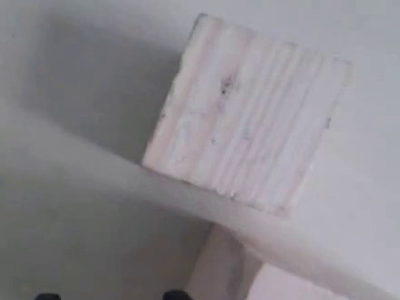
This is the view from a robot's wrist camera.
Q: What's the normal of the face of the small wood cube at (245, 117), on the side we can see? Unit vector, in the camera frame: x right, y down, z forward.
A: [0.10, -0.04, -0.99]
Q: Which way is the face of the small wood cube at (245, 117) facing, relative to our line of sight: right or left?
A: Right
